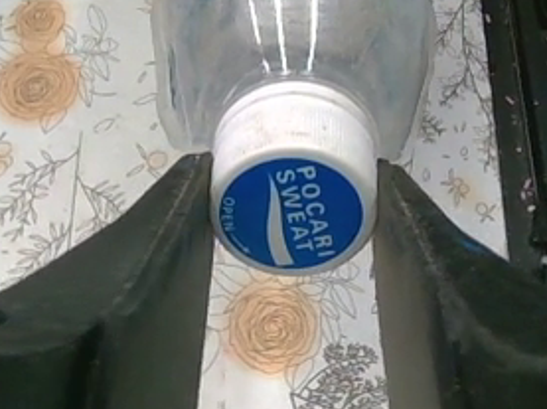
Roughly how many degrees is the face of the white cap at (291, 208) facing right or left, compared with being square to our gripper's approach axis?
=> 0°
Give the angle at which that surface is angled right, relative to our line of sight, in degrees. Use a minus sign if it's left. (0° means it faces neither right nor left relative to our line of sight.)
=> -2
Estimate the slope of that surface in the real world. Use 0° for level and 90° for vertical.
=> 57°
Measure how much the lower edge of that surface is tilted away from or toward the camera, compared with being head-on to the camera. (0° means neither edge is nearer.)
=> 36° away
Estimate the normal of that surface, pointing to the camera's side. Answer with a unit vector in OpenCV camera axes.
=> x=-0.05, y=0.58, z=-0.81
